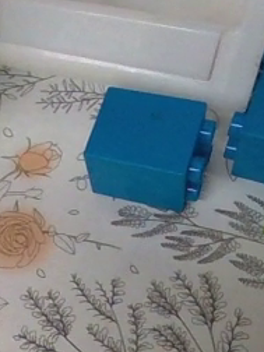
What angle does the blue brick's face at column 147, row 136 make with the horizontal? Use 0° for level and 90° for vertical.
0°

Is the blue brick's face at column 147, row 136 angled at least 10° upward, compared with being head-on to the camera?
Yes

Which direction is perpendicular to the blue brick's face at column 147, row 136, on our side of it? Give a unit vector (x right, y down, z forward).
[-0.06, -0.48, -0.88]

